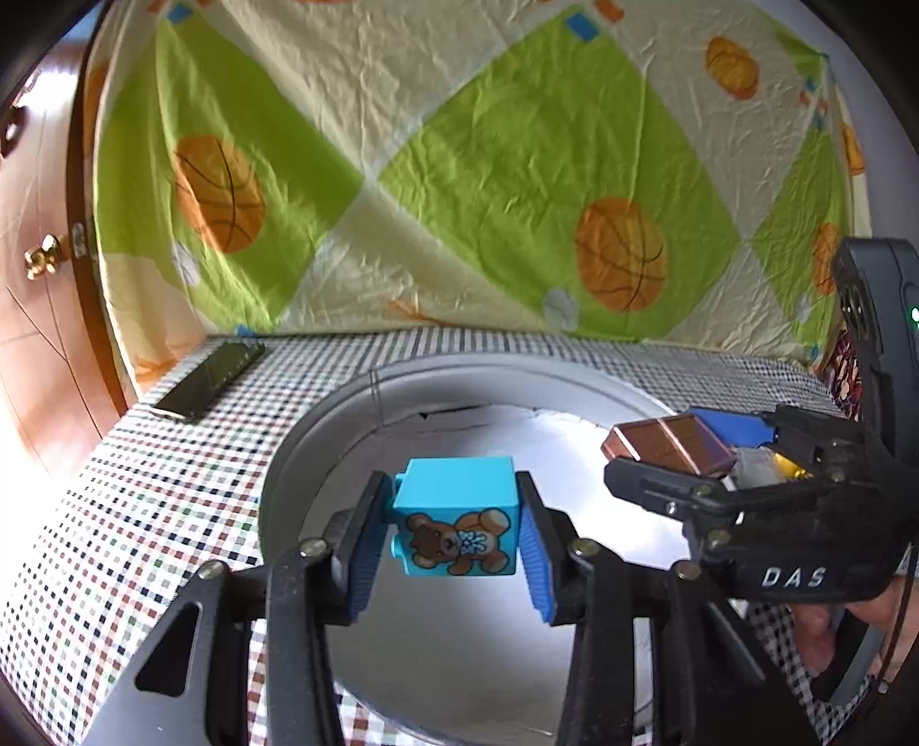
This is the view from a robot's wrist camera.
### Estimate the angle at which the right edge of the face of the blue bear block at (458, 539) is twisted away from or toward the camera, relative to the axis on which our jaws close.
toward by 5 degrees

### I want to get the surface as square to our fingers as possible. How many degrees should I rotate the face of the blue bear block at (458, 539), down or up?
turn it up by 3 degrees

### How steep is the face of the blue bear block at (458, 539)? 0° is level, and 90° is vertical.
76 degrees

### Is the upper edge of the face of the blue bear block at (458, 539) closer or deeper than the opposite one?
closer

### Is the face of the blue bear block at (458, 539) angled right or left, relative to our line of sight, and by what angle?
left by 5 degrees

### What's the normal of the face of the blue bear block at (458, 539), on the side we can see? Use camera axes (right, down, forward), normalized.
[-0.05, 0.27, -0.96]

